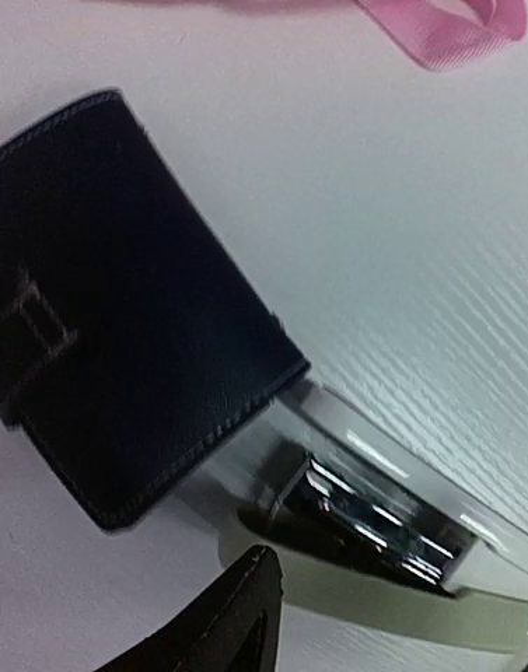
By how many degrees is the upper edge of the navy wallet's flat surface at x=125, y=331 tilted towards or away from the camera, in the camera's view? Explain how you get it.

Normal (right, down, forward): x=0.10, y=-0.11, z=-0.99
Result: Away by 7°

